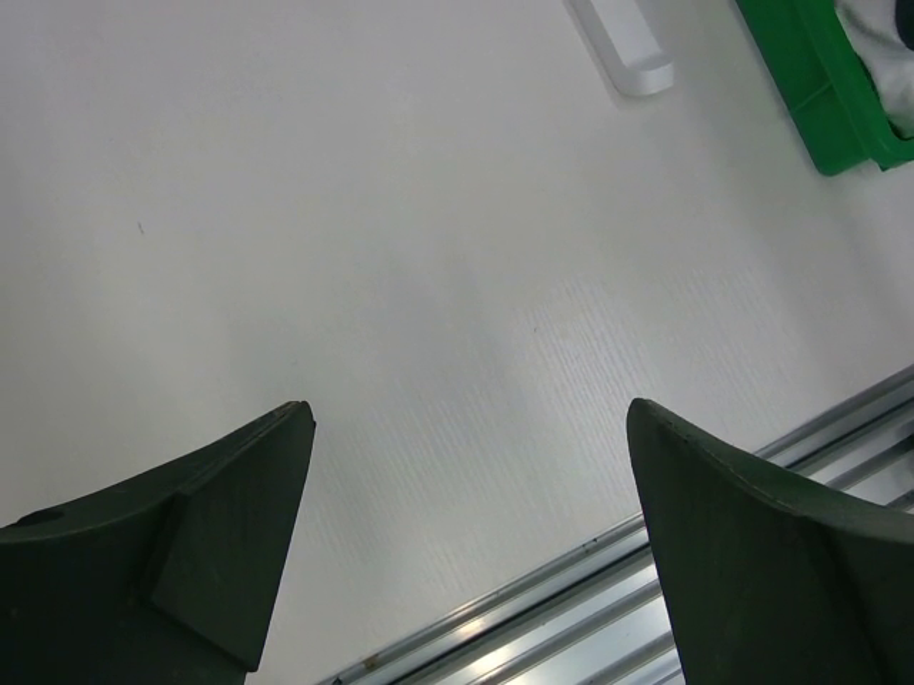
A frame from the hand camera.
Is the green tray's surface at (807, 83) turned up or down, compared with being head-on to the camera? down
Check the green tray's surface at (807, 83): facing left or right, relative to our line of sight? left
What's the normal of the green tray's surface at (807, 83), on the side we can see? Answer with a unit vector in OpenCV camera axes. (-0.92, 0.40, 0.04)
